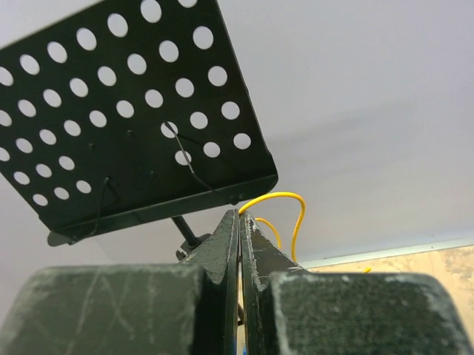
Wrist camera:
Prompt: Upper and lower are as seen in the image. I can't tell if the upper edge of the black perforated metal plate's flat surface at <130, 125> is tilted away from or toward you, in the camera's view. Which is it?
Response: toward me

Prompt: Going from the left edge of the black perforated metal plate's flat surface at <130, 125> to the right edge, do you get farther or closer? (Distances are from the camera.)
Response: closer

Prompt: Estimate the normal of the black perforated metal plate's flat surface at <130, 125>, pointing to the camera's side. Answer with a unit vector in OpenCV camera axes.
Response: (-0.12, 0.50, -0.86)

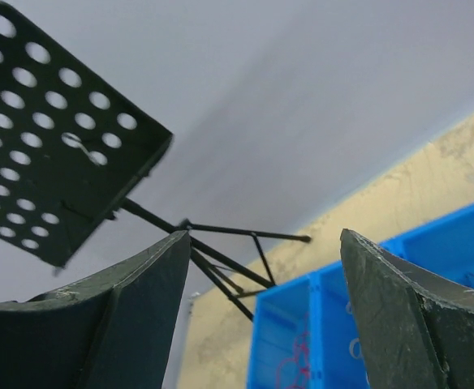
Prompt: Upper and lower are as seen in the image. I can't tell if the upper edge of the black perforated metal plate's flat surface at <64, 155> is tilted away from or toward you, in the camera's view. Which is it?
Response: toward me

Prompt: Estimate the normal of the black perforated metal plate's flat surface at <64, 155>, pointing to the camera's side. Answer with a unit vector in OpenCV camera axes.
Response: (-0.09, 0.56, -0.82)

